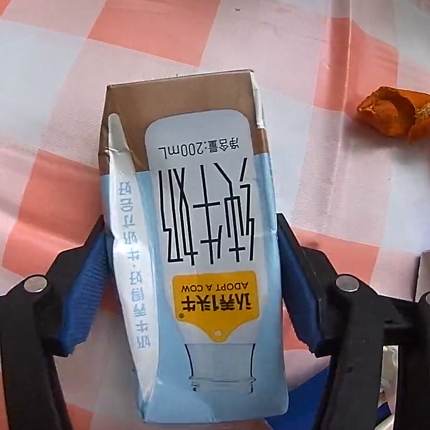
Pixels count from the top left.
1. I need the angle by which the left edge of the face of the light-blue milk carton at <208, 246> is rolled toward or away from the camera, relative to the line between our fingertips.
9° away.
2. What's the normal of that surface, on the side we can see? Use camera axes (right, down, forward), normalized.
x=-0.07, y=0.05, z=-1.00
